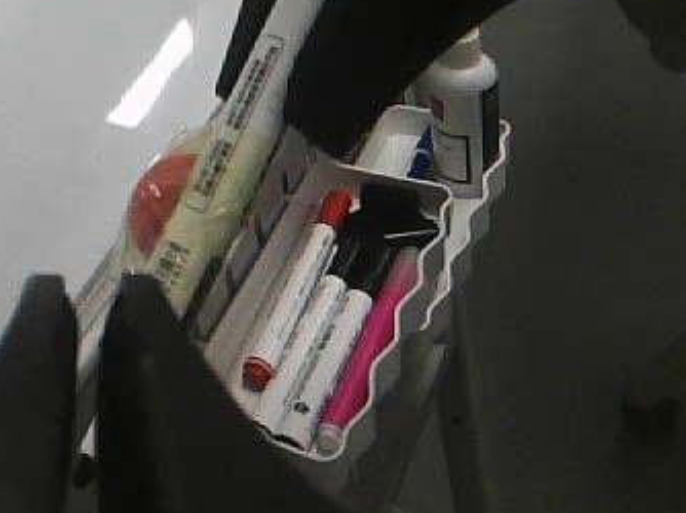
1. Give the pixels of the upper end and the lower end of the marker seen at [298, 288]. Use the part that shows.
[343, 190] and [251, 388]
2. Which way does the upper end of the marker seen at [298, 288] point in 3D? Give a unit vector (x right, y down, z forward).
(0.30, -0.67, 0.68)
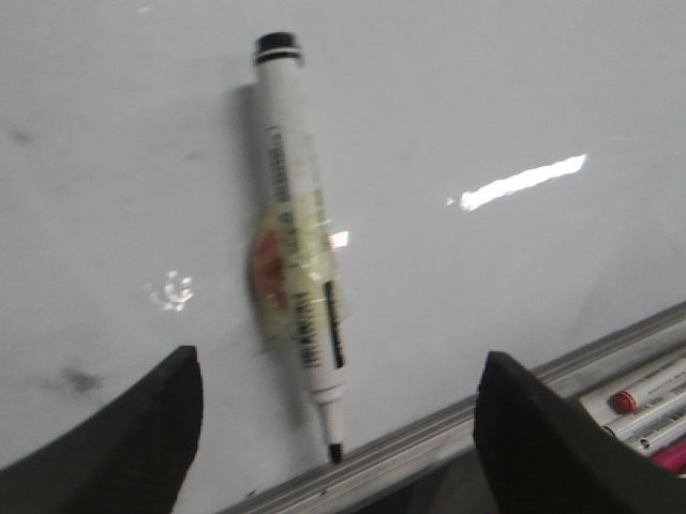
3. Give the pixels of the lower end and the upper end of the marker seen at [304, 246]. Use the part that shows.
[338, 462] and [270, 33]
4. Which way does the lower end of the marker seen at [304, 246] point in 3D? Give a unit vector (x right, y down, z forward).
(0.16, 0.98, 0.08)
